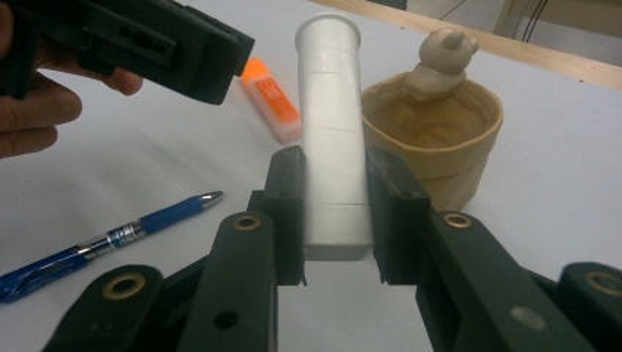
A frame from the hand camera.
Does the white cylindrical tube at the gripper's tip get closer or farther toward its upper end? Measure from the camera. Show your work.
Ends: upper (322, 13); lower (344, 260)
Axis, lower to upper (right, down, forward): [-0.05, -0.91, 0.42]
Result: Farther
